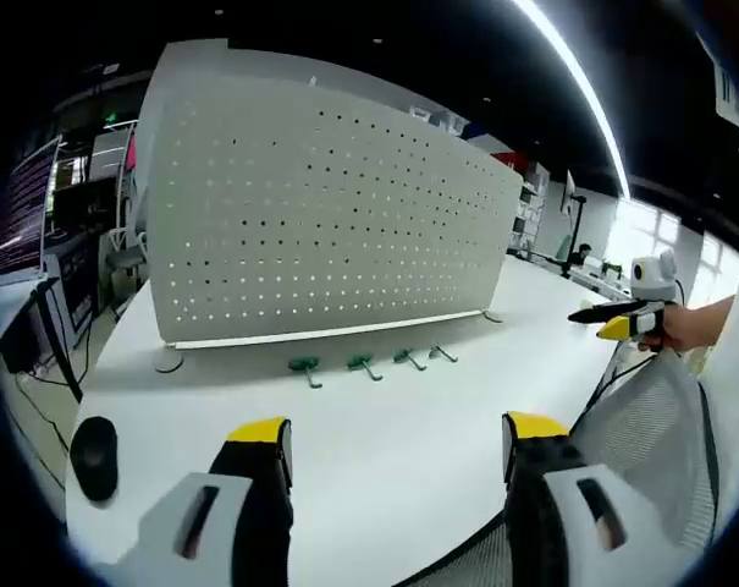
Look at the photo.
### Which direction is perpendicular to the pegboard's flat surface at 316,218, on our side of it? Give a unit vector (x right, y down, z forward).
(0.47, 0.39, -0.79)

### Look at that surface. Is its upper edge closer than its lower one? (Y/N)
Y

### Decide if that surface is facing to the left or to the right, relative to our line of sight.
right

